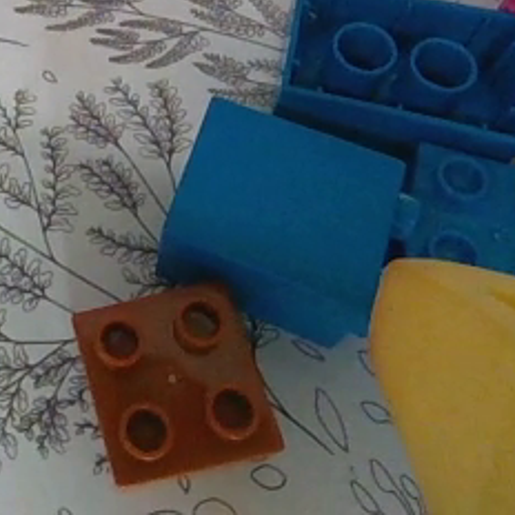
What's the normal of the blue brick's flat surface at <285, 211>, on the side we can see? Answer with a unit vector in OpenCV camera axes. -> x=0.14, y=-0.25, z=-0.96
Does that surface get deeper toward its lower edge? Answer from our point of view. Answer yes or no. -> No
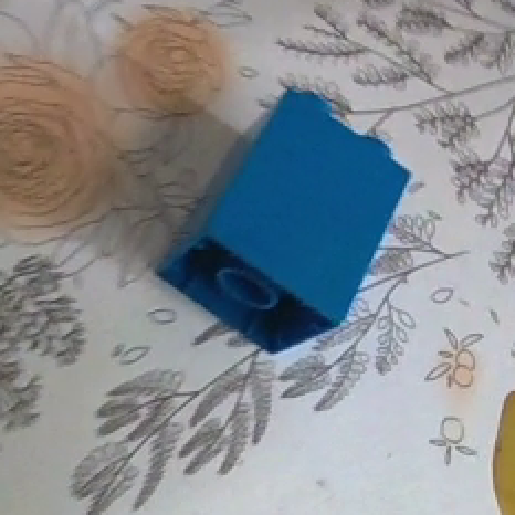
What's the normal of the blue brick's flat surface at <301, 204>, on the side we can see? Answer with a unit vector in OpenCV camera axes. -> x=0.39, y=-0.27, z=-0.88
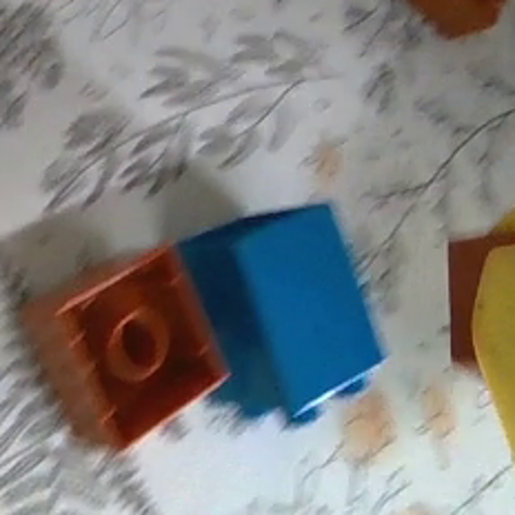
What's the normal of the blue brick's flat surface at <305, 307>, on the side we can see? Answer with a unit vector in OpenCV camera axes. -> x=0.63, y=-0.08, z=-0.78
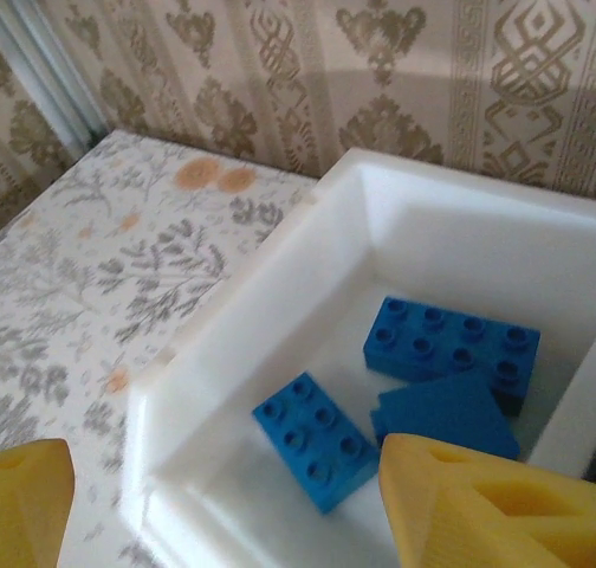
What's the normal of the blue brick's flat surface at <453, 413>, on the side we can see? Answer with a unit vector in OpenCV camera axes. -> x=-0.19, y=-0.62, z=-0.76
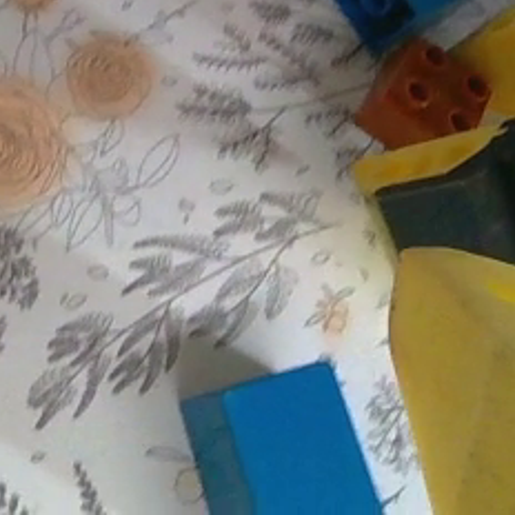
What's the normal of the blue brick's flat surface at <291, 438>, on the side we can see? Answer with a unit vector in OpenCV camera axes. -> x=0.40, y=-0.25, z=-0.88
